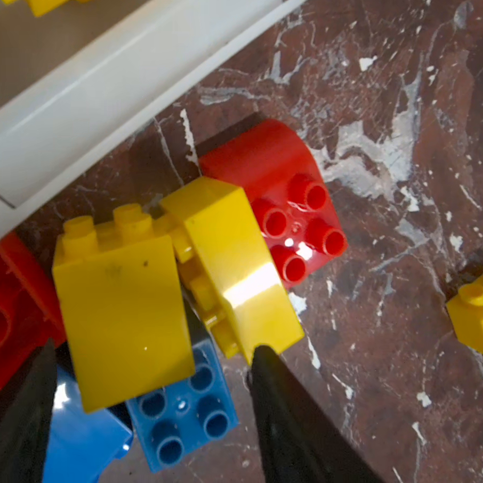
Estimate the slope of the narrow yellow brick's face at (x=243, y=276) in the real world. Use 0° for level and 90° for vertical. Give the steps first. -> Normal (right, down, forward): (0.43, 0.25, -0.87)
Up: (0.44, 0.25, -0.86)
Result: 1 degree
